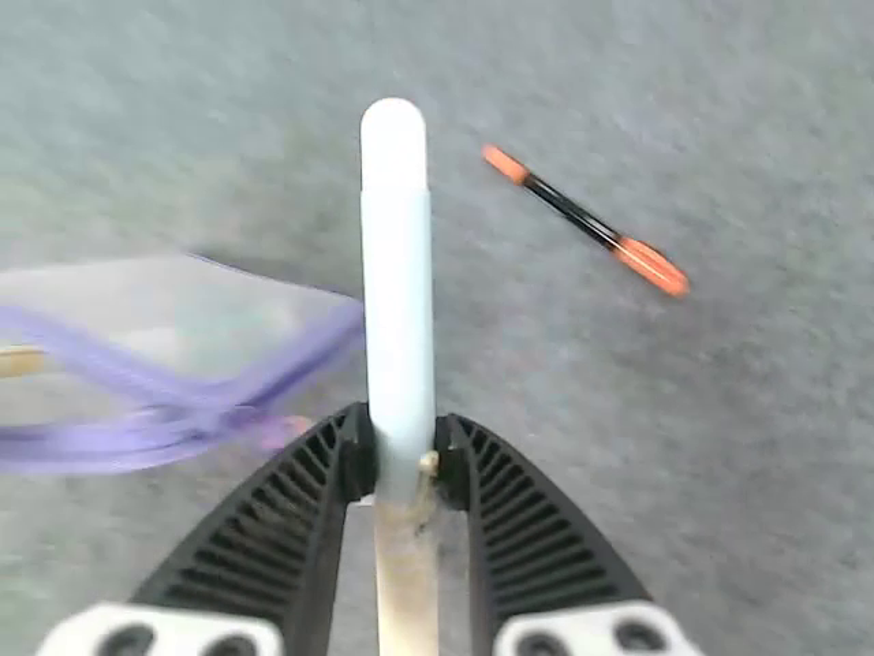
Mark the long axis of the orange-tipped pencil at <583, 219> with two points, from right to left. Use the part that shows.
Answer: <688, 292> and <482, 148>
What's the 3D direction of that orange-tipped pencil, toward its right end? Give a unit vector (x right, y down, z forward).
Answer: [0.74, 0.61, -0.28]
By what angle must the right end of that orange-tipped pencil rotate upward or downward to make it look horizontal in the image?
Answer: Turn it upward by 35 degrees.
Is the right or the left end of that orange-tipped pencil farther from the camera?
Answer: The left end.
